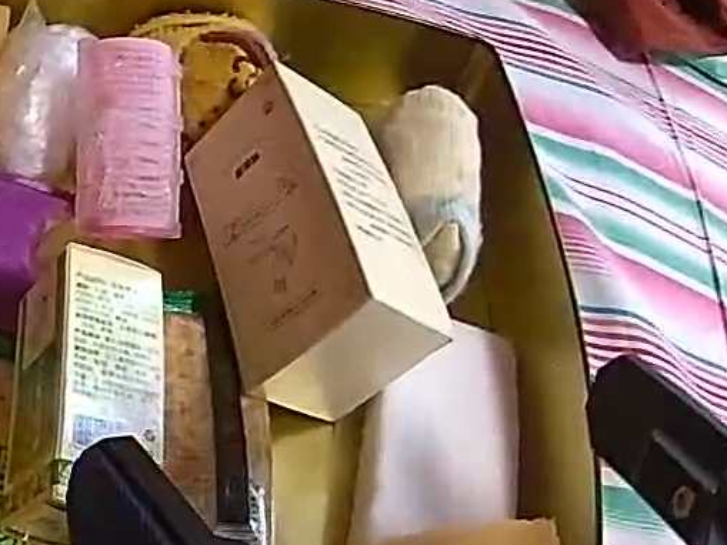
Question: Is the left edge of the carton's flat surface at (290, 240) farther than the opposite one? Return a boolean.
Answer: true

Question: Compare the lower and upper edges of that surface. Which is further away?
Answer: upper

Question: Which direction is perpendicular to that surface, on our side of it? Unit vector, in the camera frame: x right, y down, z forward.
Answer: (-0.55, -0.27, -0.79)

